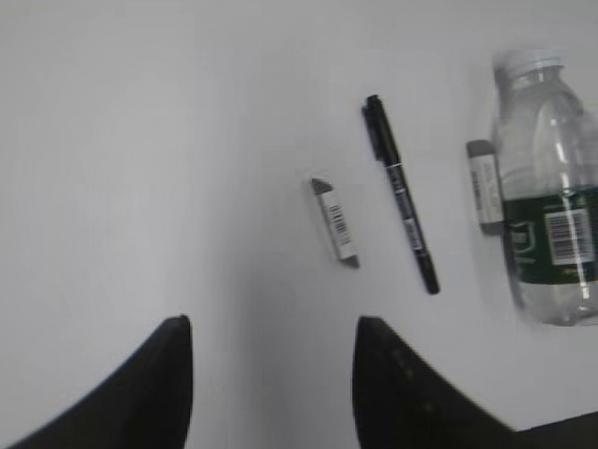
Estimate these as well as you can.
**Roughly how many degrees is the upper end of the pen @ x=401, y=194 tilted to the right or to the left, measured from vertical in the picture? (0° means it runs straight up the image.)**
19 deg left

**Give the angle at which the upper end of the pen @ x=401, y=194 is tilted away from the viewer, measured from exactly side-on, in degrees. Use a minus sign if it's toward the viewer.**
-4

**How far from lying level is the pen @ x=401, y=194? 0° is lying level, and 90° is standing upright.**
0 deg

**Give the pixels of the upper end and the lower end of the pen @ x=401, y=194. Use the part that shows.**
x=368, y=97 and x=435, y=293

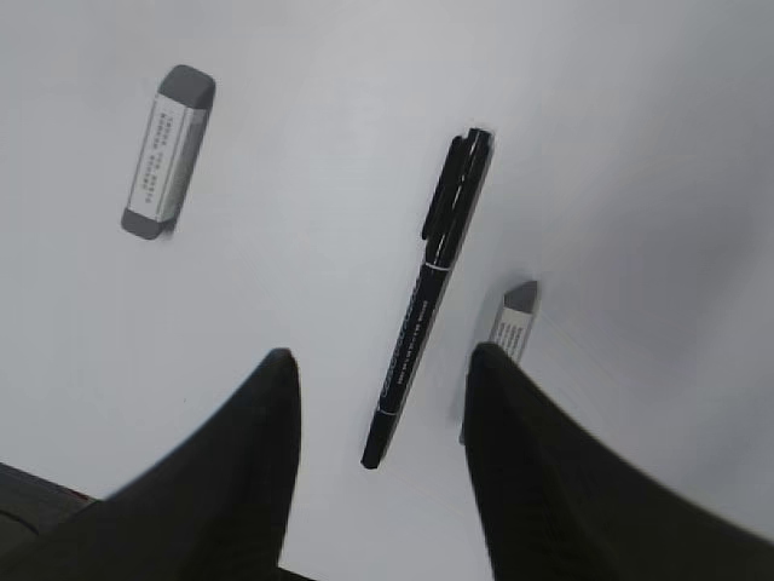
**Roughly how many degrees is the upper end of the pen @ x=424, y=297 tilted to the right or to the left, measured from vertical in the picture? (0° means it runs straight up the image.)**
17 deg right

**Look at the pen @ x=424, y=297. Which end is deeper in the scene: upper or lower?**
Lower

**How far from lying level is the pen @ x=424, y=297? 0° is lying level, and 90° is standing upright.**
0 deg

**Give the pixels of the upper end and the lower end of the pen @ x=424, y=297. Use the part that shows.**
x=477, y=128 and x=370, y=469

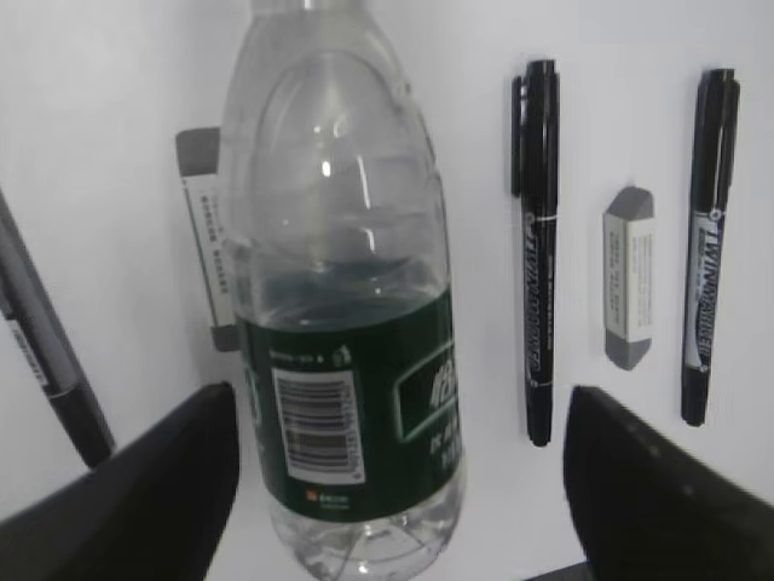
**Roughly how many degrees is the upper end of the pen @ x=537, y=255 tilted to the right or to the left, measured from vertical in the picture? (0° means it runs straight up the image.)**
1 deg left

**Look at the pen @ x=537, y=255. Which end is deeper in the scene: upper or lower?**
Lower

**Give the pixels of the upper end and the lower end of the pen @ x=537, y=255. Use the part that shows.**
x=535, y=61 and x=540, y=445

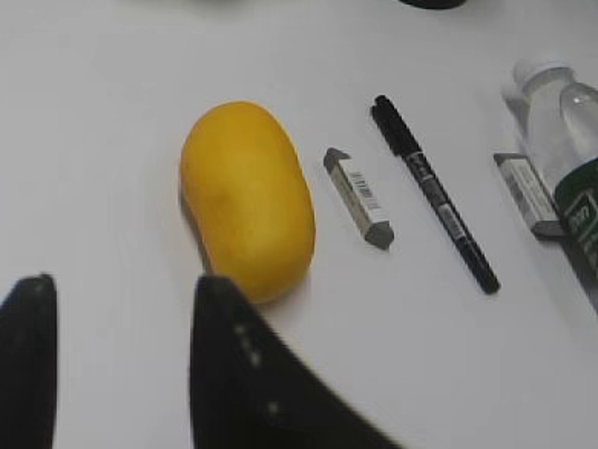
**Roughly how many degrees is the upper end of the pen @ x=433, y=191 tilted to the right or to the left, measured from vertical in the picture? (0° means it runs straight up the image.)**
32 deg left

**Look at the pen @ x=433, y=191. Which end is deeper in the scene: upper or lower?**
Upper

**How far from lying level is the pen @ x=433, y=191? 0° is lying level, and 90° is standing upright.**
1 deg

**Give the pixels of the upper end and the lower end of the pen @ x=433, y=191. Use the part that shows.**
x=375, y=98 and x=495, y=292

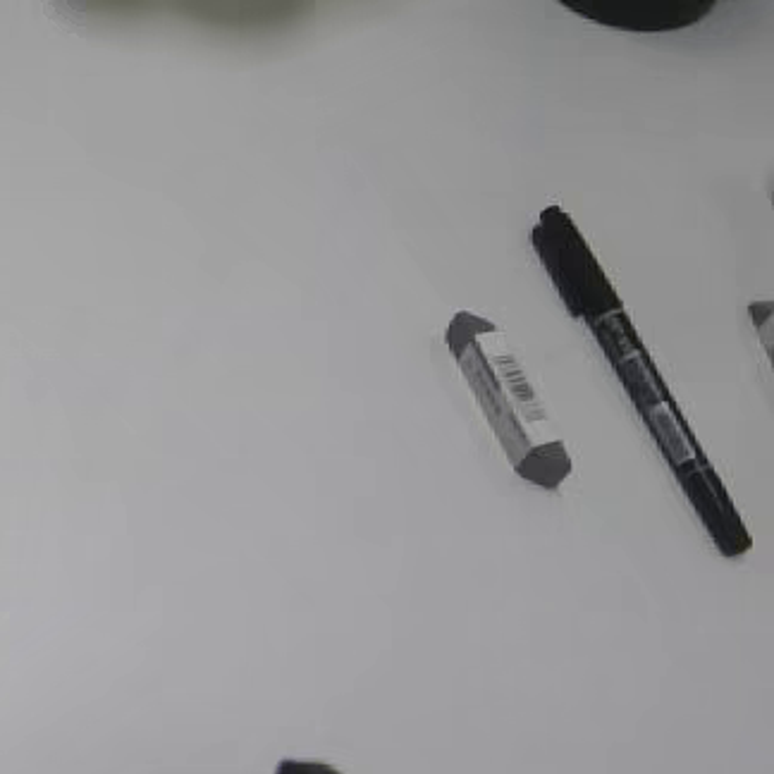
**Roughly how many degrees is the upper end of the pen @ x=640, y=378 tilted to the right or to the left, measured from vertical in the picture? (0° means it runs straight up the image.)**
30 deg left

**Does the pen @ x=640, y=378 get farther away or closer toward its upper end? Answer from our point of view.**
Farther away

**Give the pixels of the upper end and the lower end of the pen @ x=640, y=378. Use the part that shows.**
x=543, y=211 and x=741, y=553

